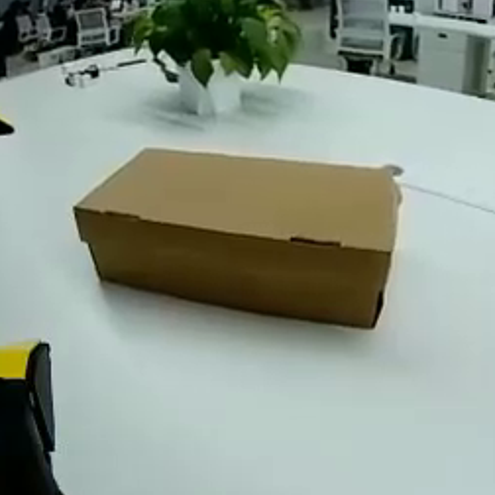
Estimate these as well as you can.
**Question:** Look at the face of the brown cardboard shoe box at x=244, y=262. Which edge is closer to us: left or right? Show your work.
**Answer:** Normal (right, down, forward): [-0.29, 0.61, -0.74]
Result: right

